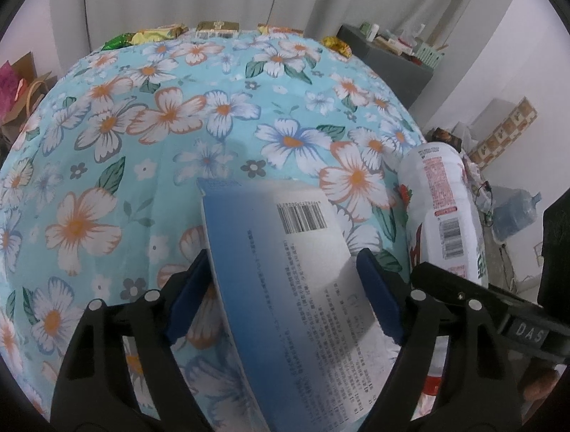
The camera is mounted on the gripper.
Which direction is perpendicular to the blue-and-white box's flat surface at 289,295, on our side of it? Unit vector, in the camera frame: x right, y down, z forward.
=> x=0.34, y=-0.41, z=-0.84
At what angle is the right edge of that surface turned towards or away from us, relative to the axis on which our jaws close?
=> 20 degrees away
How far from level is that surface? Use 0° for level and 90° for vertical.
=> 6 degrees
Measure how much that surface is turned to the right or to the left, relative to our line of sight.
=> 21 degrees right
